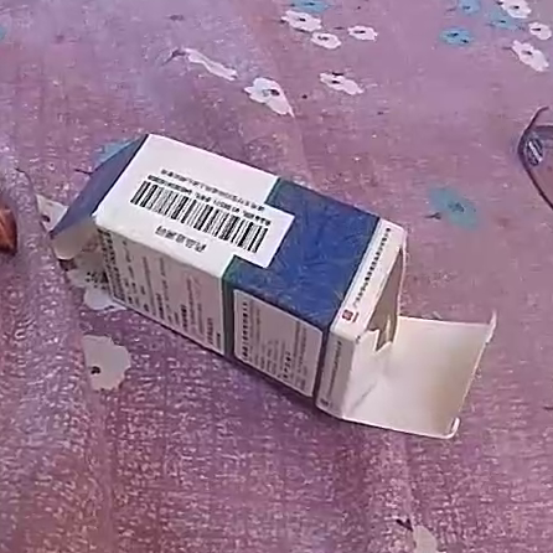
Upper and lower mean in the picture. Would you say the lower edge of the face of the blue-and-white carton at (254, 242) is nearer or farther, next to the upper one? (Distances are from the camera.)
Nearer
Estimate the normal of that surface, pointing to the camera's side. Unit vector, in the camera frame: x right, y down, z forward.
[0.01, -0.60, -0.80]
